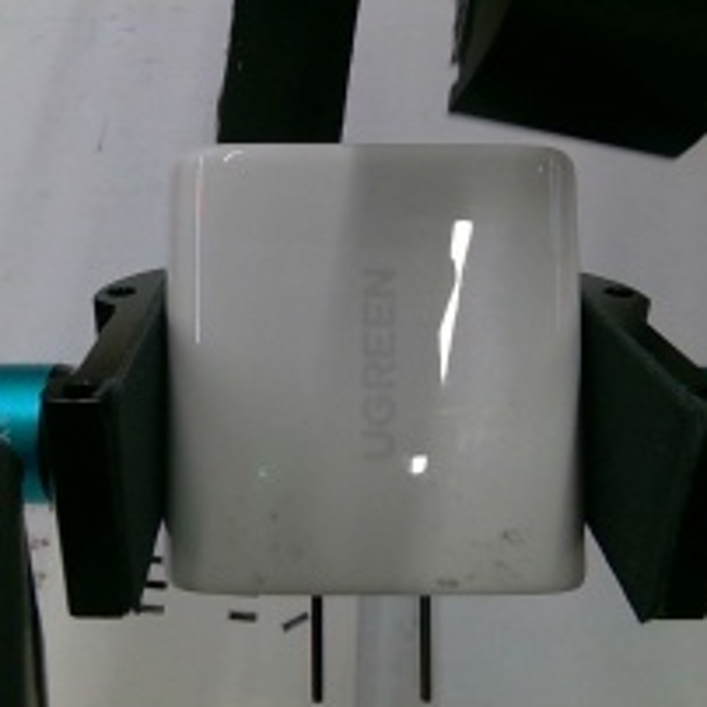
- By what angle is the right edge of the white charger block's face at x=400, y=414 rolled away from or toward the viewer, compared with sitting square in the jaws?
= 0 degrees
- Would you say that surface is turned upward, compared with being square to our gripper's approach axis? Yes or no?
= Yes
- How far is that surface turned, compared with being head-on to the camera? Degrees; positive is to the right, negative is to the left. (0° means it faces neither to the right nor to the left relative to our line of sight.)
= 8
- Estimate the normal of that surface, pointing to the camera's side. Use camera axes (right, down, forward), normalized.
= [0.07, 0.04, -1.00]
